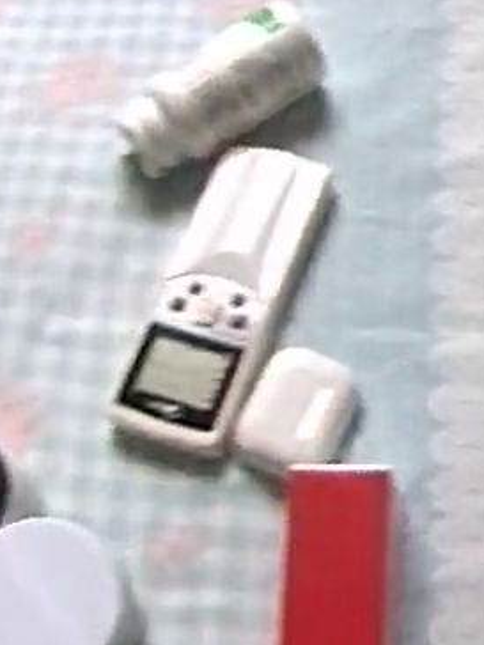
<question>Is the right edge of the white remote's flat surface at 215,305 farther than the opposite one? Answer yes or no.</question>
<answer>no</answer>
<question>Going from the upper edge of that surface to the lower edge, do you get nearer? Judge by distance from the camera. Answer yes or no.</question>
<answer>yes</answer>
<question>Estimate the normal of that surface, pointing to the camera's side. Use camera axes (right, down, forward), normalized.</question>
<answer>x=-0.17, y=-0.45, z=-0.87</answer>
